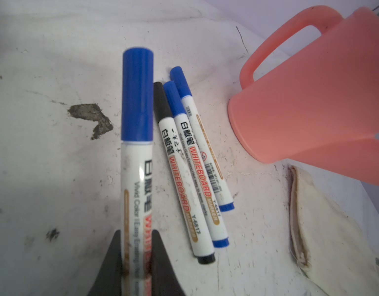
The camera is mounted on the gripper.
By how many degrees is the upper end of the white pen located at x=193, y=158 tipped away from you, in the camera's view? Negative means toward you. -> 11
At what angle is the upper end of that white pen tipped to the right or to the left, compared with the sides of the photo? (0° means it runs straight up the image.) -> left by 18 degrees
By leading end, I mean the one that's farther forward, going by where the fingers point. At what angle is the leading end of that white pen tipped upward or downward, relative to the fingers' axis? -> up by 45 degrees
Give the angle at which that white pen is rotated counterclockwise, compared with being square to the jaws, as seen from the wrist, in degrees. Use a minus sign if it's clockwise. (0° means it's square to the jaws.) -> 18
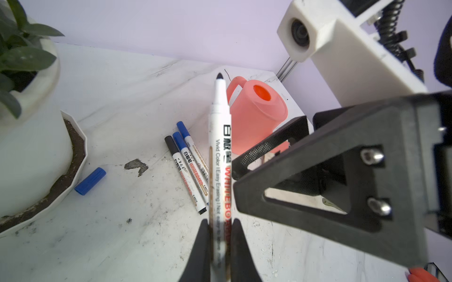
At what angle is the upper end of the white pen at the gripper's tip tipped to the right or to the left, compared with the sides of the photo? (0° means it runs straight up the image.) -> 0 degrees
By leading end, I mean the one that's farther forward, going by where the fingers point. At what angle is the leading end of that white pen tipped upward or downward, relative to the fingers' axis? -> up by 57 degrees
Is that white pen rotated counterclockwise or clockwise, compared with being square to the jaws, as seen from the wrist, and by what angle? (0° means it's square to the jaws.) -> 0 degrees
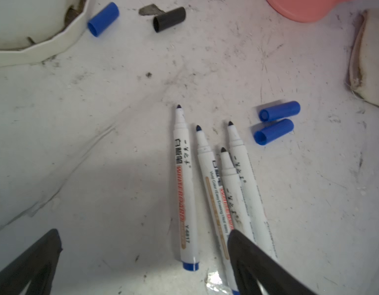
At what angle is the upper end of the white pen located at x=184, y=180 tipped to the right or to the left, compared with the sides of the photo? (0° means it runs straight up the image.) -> left by 4 degrees
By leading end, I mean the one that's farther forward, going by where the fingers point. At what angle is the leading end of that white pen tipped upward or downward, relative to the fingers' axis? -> up by 48 degrees
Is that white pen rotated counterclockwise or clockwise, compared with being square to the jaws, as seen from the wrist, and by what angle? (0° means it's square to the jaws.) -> CCW by 1 degree
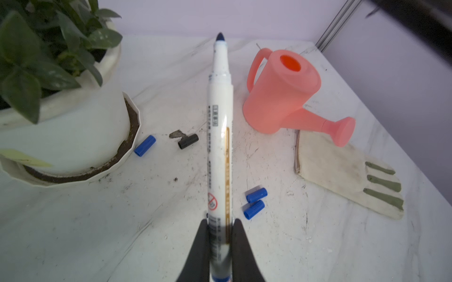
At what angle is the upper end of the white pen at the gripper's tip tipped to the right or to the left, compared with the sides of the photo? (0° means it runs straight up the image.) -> 0 degrees
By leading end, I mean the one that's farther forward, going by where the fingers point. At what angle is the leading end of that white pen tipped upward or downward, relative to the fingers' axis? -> up by 64 degrees
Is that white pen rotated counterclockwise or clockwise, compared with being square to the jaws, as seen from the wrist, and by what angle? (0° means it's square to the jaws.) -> 0 degrees
